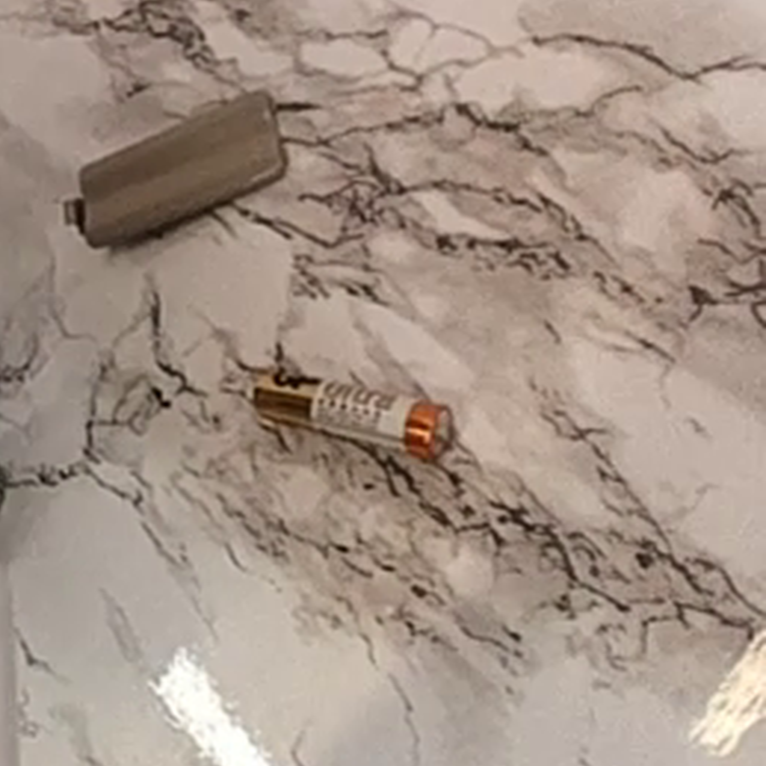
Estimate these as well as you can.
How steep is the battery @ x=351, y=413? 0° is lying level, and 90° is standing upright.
2°
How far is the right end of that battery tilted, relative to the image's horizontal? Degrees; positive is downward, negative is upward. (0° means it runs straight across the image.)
11
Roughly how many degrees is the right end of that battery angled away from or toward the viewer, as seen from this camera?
31° toward the viewer
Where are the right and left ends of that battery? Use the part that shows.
x=452, y=433 and x=250, y=393
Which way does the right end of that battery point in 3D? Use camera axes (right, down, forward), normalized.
x=0.86, y=0.14, z=-0.49
